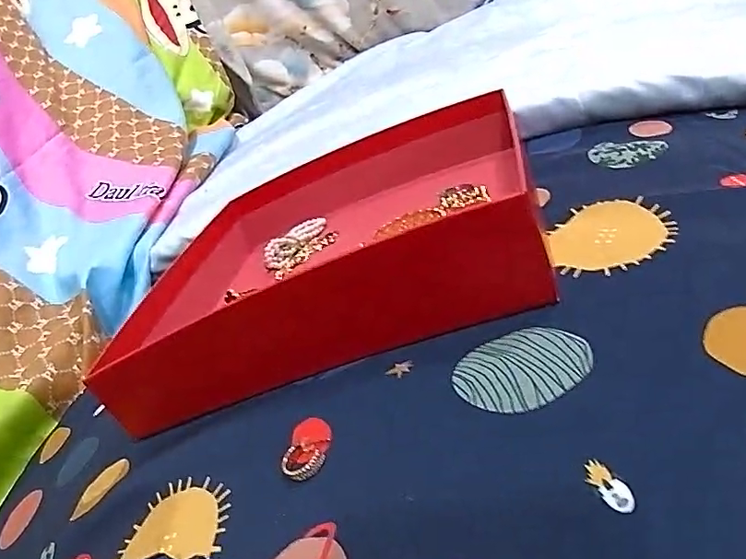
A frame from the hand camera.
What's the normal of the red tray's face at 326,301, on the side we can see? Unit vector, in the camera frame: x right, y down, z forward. x=-0.13, y=0.51, z=-0.85
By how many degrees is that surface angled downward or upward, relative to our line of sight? Down by 34°.
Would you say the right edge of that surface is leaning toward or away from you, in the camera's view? Toward.
